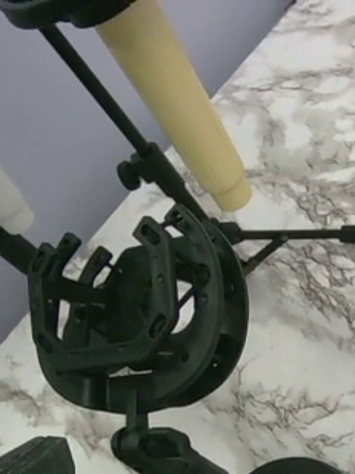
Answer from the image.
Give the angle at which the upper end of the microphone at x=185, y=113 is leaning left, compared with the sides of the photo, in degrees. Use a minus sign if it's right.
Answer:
31
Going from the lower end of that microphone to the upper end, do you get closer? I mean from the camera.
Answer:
yes
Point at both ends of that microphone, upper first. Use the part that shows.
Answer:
x=122, y=6 and x=241, y=207
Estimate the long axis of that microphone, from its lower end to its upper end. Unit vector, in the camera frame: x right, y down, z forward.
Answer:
x=-0.48, y=-0.64, z=-0.60
